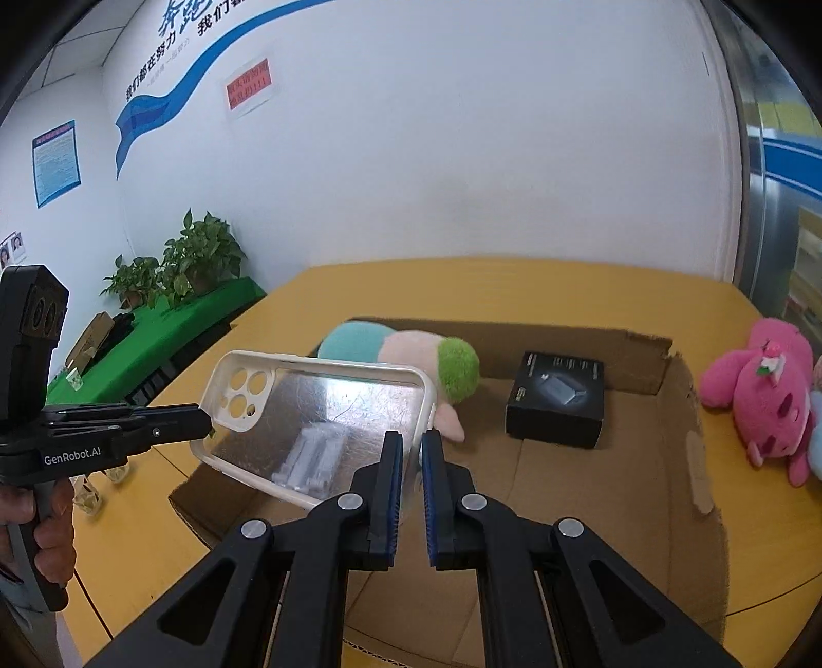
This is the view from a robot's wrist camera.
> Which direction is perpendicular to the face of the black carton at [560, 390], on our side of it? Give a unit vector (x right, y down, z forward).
[-0.18, -0.85, -0.49]
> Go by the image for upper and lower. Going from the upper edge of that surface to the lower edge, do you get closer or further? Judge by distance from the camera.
closer
